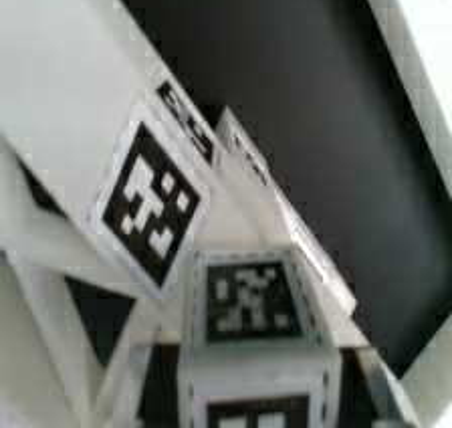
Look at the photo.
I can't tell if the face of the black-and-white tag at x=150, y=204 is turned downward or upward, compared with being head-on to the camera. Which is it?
Downward
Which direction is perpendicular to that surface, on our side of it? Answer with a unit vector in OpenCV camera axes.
(0.05, 0.32, -0.95)
